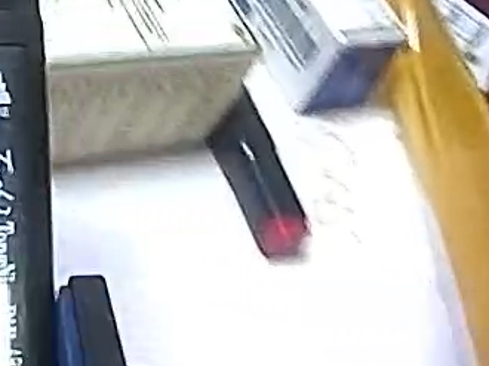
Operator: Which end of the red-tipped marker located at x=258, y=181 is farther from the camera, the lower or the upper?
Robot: Upper
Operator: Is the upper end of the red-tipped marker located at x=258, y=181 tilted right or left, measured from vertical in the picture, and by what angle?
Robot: 24° left
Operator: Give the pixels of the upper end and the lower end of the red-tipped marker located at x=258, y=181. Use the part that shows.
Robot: x=222, y=103 and x=292, y=259
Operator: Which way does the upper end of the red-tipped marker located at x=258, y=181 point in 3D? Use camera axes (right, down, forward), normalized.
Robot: [-0.38, -0.84, 0.39]
